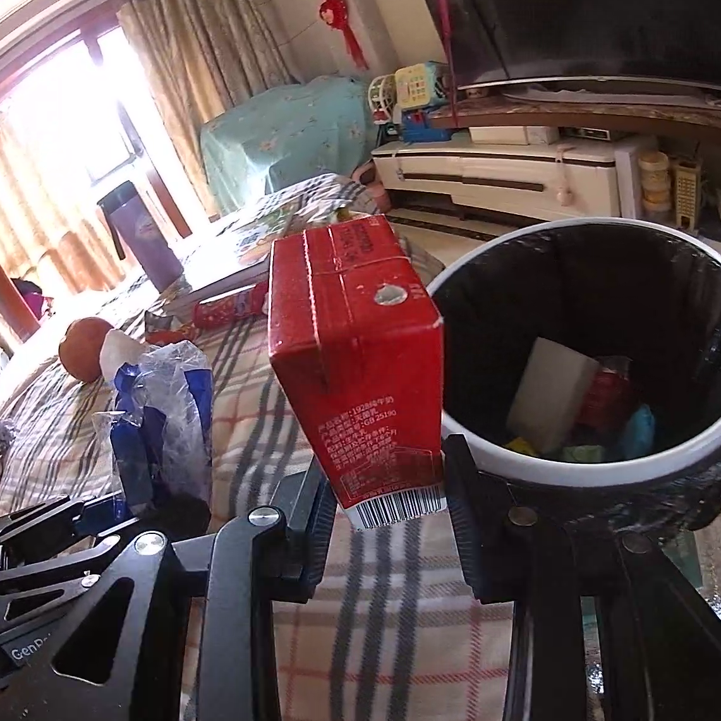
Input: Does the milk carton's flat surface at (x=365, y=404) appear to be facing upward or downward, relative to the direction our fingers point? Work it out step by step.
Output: Normal (right, down, forward): [0.14, 0.67, -0.73]
Fingers: [0.07, -0.30, 0.95]
Result: Down
